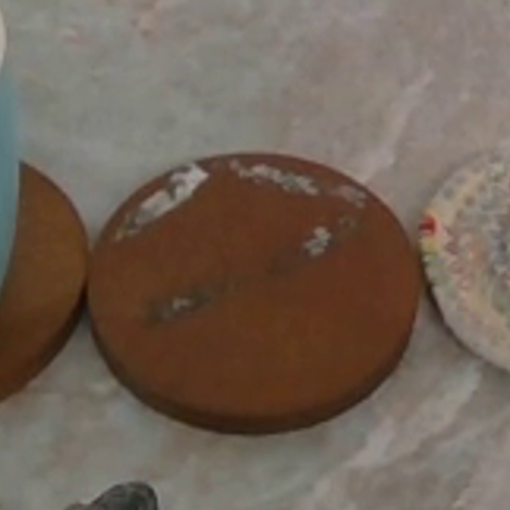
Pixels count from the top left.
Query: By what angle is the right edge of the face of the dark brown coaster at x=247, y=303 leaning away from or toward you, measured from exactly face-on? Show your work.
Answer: Normal (right, down, forward): x=0.03, y=-0.62, z=-0.78
Result: away by 2 deg
